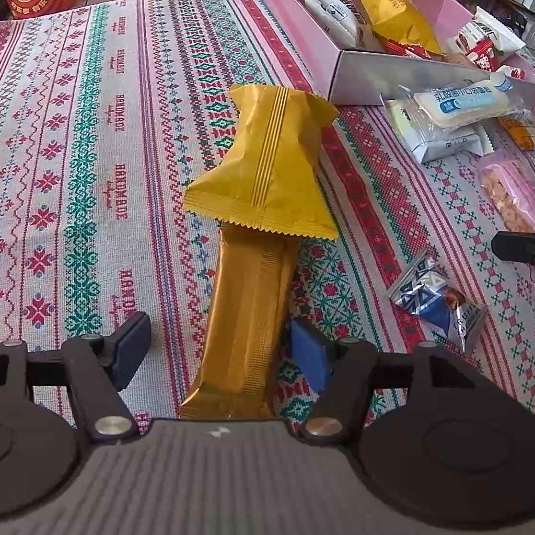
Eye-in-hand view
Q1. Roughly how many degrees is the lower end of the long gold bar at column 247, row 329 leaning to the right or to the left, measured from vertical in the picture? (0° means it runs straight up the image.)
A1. 11° to the left

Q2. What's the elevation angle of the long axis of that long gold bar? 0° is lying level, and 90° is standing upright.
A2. 3°

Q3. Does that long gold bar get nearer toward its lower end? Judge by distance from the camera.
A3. yep

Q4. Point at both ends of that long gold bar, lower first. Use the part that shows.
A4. column 227, row 428 and column 264, row 230

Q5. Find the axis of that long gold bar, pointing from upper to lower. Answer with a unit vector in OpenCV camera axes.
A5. x=-0.13, y=0.87, z=-0.47

